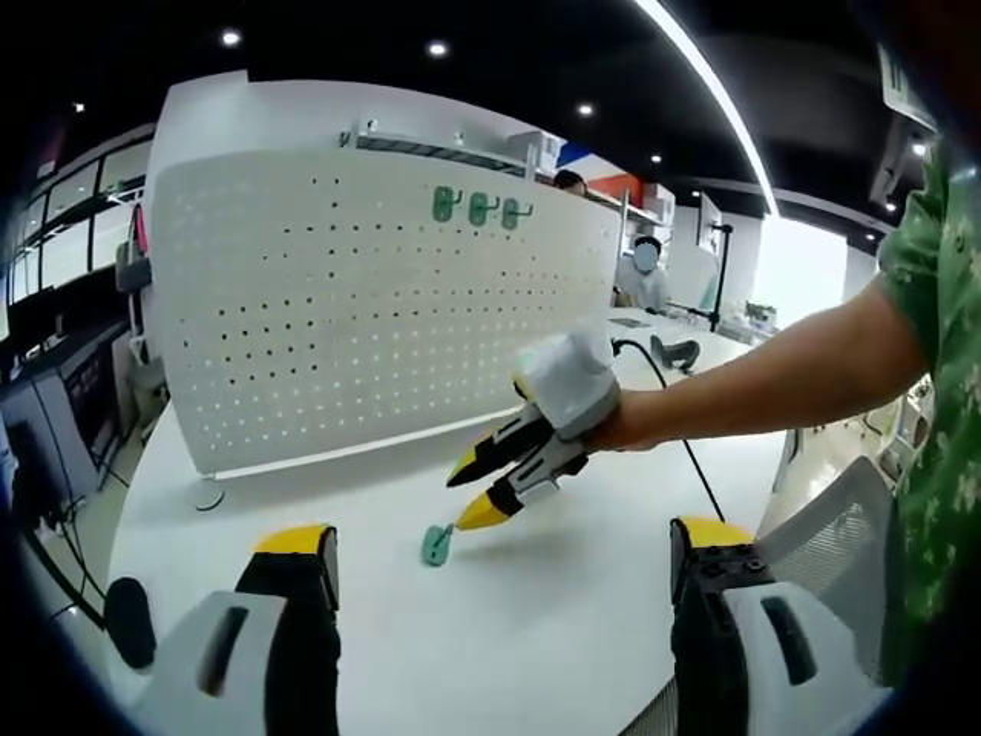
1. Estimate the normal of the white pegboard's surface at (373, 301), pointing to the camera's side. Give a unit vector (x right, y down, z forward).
x=0.56, y=0.34, z=-0.75
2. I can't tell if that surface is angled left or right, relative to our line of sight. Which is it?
right
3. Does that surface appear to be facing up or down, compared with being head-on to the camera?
down
